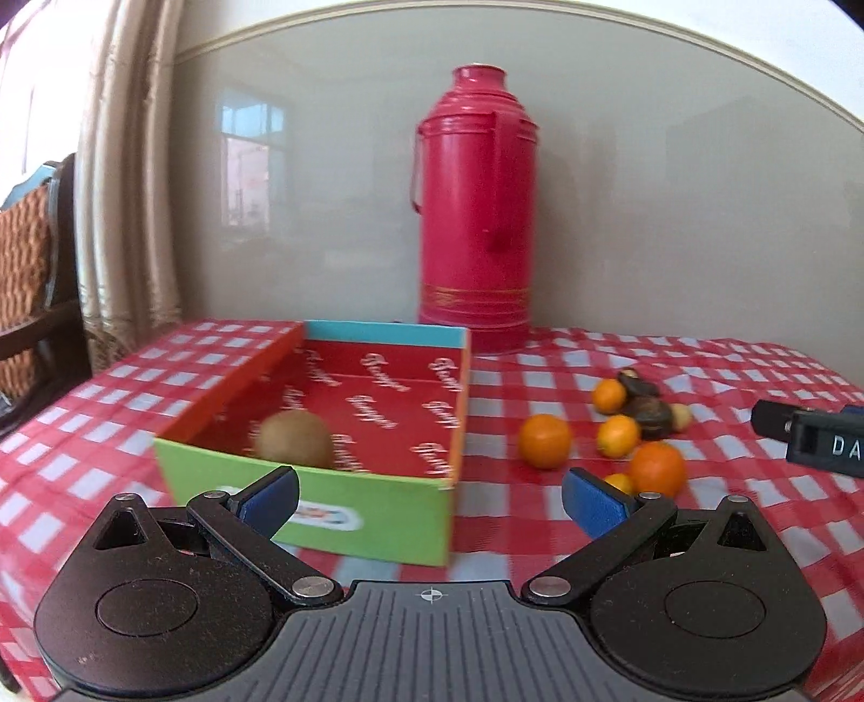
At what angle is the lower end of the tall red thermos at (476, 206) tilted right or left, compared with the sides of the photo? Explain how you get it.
Ends: lower (471, 351); upper (478, 64)
Result: left by 1°
